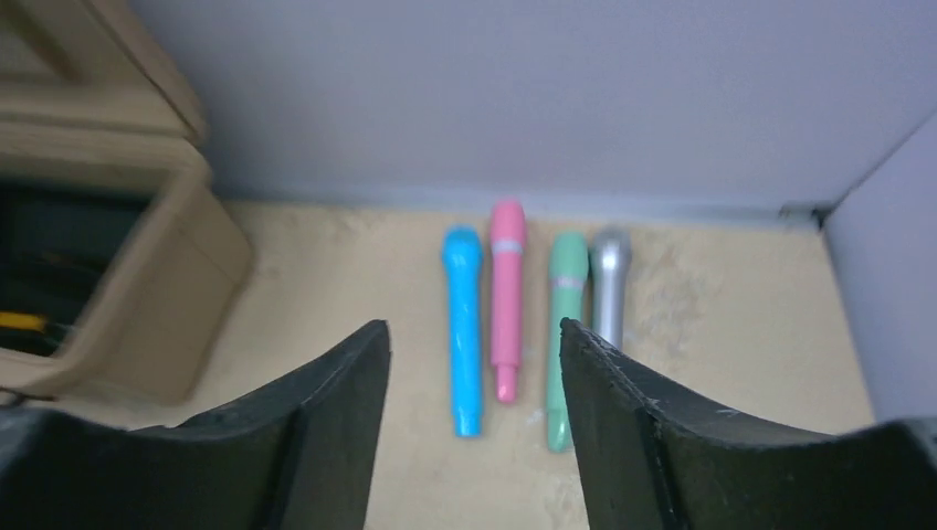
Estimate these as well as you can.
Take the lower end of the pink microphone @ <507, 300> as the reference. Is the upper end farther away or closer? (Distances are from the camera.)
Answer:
farther away
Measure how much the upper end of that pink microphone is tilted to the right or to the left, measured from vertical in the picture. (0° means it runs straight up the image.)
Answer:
right by 1 degree
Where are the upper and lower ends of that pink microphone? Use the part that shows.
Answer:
<509, 200> and <505, 402>
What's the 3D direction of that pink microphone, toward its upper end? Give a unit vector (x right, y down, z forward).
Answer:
(0.05, -0.89, 0.45)
